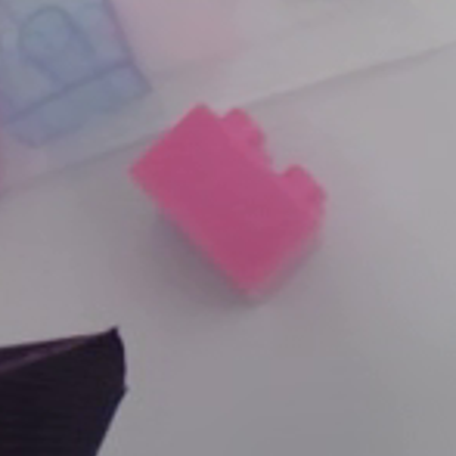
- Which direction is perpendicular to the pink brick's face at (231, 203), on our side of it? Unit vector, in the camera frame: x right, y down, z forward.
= [-0.11, -0.13, -0.98]
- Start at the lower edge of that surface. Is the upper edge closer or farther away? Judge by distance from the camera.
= Farther away
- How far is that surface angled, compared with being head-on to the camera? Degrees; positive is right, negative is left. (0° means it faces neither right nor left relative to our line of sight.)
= -6
